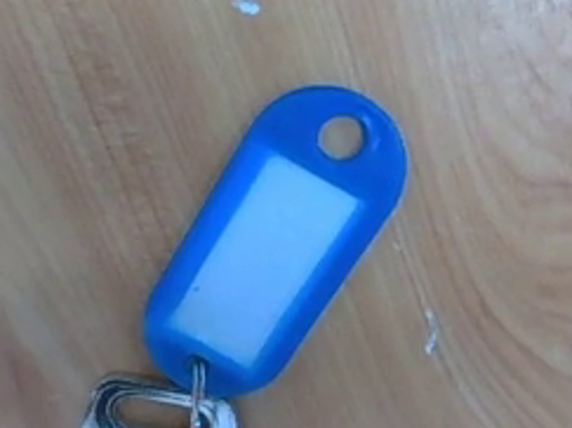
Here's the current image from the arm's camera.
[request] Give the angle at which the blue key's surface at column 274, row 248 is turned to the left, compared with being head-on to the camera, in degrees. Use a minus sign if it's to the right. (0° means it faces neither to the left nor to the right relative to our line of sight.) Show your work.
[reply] Normal (right, down, forward): [0.00, 0.31, -0.95]
Result: 0
